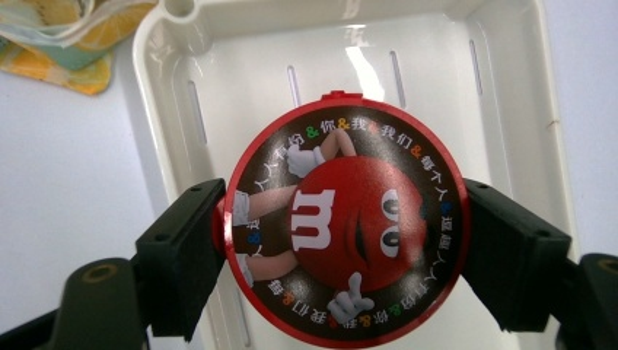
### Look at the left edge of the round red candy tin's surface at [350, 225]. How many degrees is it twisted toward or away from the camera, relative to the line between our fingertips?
0°

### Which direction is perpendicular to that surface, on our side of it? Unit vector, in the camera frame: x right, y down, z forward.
[0.01, 0.03, -1.00]

